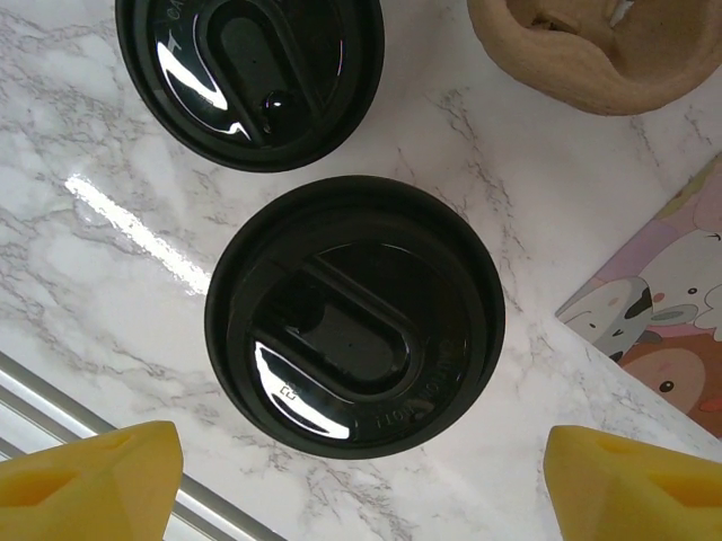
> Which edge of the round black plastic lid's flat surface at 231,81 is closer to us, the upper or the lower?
the upper edge
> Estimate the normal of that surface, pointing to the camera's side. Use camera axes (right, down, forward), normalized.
[0.04, 0.51, -0.86]
